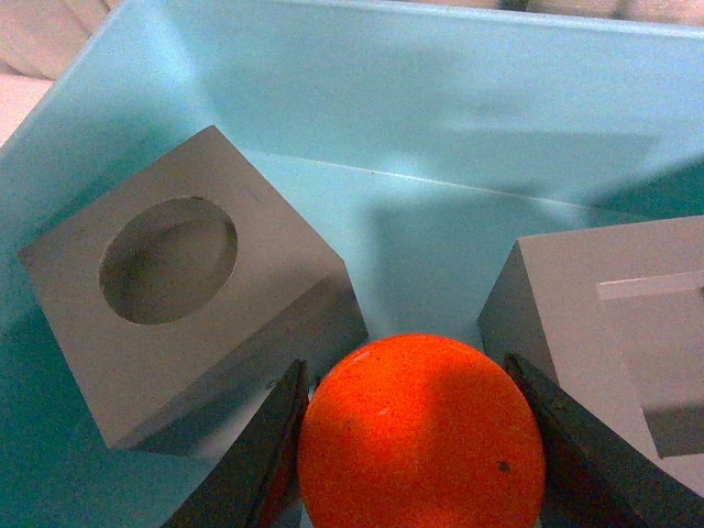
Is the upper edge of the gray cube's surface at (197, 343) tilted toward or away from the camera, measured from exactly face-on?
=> away
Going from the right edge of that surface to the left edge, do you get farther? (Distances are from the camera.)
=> yes
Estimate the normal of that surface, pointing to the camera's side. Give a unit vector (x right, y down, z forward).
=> (-0.13, -0.44, -0.89)
